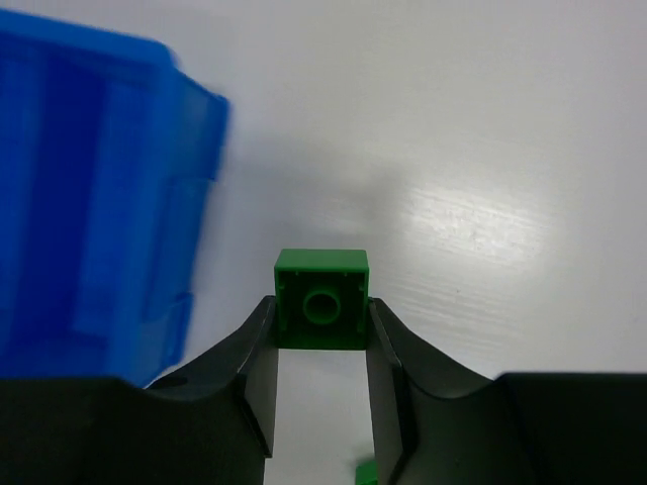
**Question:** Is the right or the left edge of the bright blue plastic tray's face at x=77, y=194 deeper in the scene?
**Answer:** Left.

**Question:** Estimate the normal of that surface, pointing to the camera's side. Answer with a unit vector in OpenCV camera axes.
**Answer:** [-0.15, 0.10, -0.98]

